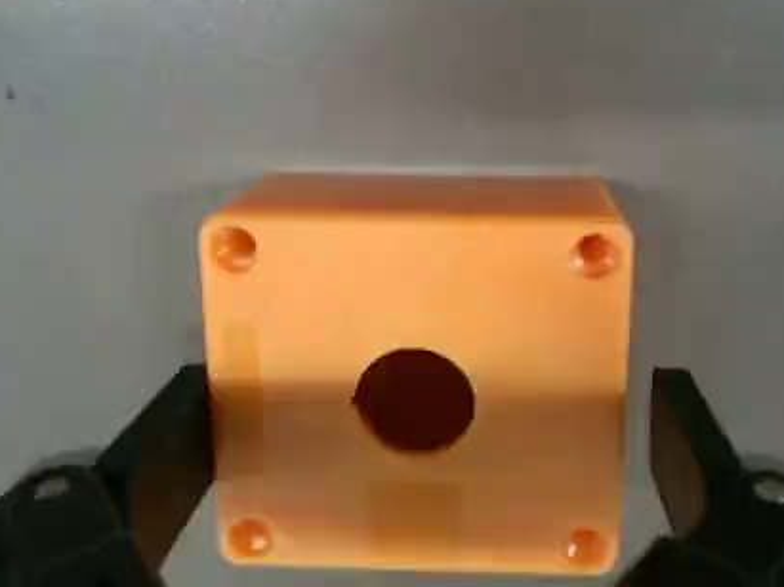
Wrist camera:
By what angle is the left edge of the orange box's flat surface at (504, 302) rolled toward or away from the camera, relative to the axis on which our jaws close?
0°
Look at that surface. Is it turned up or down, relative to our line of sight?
down
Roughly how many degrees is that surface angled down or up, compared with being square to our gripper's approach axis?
down by 1°
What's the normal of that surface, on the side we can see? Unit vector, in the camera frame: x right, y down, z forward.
(-0.13, 0.35, -0.93)
